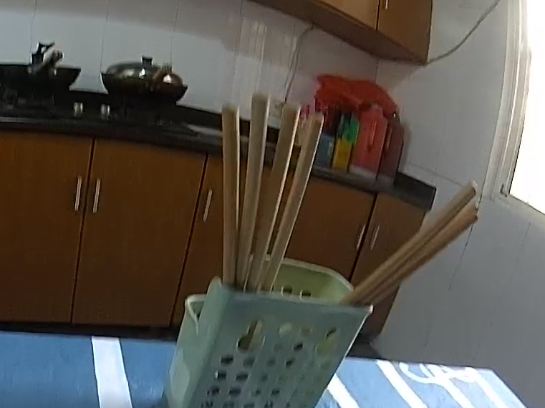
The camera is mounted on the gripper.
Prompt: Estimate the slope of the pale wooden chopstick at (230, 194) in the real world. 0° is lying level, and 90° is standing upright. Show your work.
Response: Ends: upper (229, 105); lower (227, 284)
Axis, lower to upper (right, down, forward): [0.10, -0.78, -0.62]
Up: [0.29, -0.94, -0.16]
Result: 59 degrees

